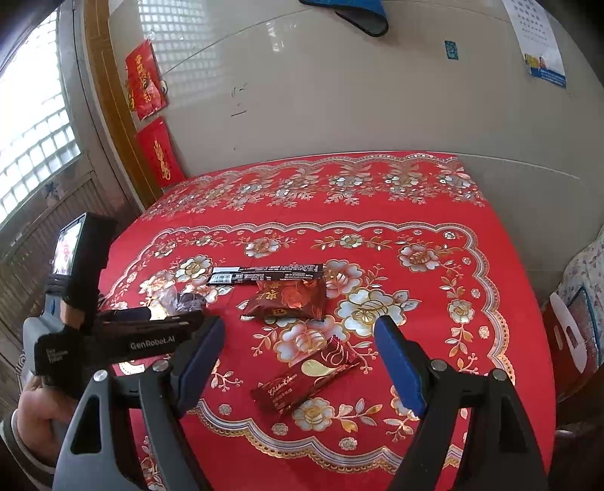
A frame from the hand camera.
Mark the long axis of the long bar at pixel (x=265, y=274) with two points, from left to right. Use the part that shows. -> (x=206, y=277) and (x=323, y=270)
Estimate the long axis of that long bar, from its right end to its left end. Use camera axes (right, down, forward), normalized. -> [-0.97, 0.09, 0.21]
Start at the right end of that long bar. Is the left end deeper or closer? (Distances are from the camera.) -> Deeper
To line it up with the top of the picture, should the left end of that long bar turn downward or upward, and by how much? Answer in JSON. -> {"turn": "up", "degrees": 3}
